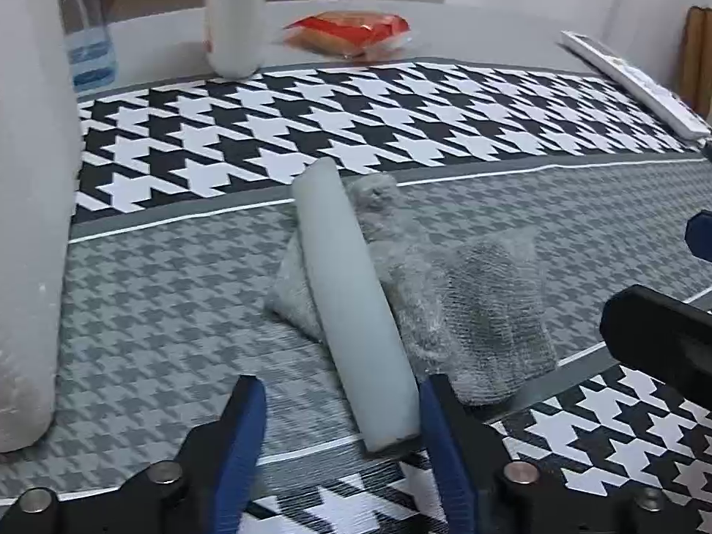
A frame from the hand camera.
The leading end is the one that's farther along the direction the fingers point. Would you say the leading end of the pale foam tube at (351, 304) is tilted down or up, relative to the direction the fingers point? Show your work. Ends: upper (307, 163); lower (394, 444)
Axis, lower to upper (right, down, forward): x=-0.27, y=-0.82, z=0.50
Fingers: x=-0.04, y=-0.26, z=0.96
Result: Up.
